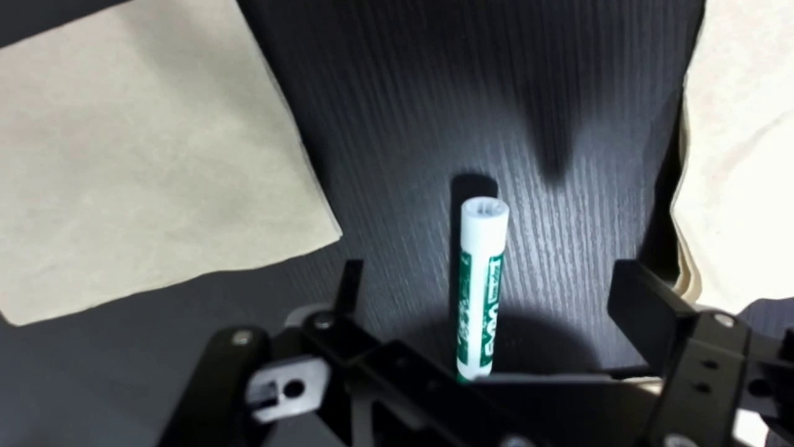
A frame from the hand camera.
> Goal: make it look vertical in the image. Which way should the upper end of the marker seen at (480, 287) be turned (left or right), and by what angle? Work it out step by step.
Ends: upper (486, 197); lower (473, 382)
Result: turn it 4° left
